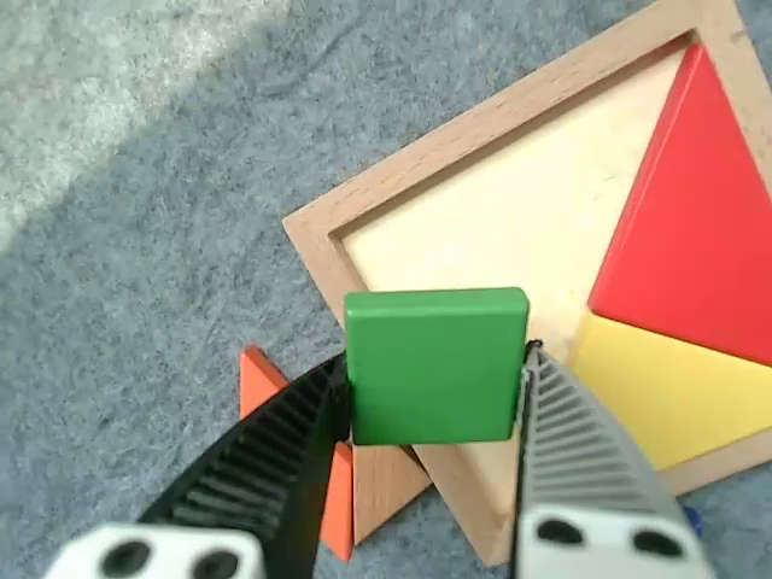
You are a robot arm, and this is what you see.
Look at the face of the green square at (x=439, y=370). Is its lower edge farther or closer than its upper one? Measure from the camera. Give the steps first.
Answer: Normal (right, down, forward): x=-0.03, y=0.42, z=-0.91
Result: Farther
